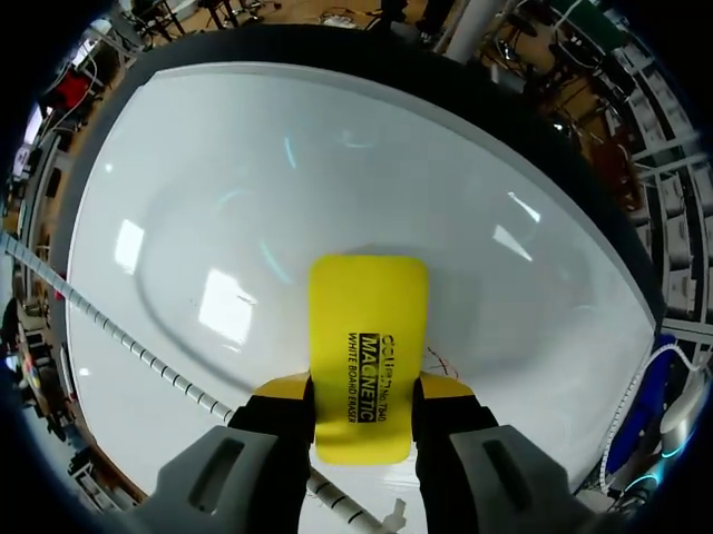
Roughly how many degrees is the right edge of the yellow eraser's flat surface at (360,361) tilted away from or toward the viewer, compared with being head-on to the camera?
2° away.

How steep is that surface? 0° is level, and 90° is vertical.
3°.

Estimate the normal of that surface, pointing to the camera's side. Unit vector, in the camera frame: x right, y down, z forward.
[0.01, -0.07, -1.00]

